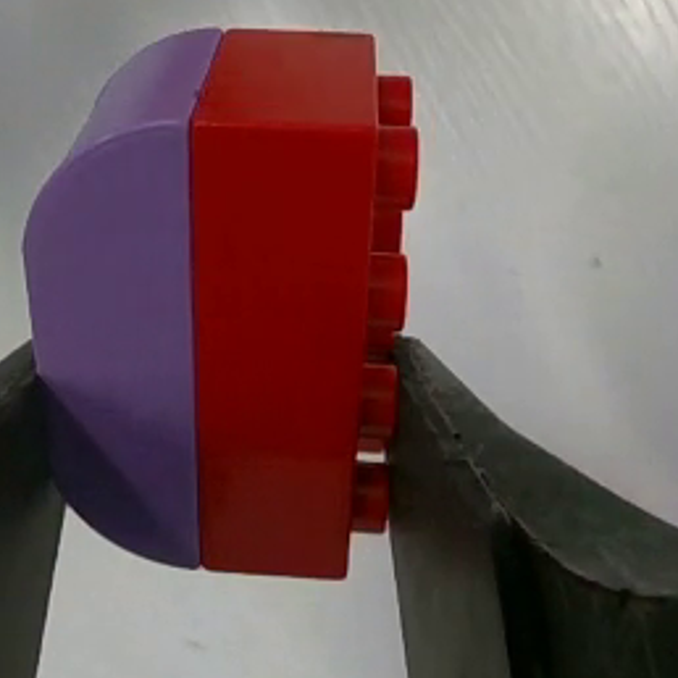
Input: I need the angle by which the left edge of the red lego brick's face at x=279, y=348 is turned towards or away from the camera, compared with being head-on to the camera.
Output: 3 degrees away
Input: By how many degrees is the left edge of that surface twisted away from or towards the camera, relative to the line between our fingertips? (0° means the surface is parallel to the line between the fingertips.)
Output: 3 degrees away
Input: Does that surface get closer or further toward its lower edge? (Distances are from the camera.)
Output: Further
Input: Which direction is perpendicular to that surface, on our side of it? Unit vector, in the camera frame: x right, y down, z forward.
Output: (0.00, 0.55, -0.83)
